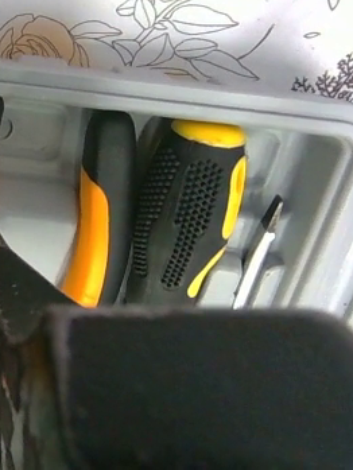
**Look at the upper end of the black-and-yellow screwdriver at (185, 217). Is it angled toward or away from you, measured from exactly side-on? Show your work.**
Ends: upper (211, 121); lower (158, 312)
Axis, lower to upper (right, down, forward): (0.23, -0.84, -0.49)
Result: Toward me

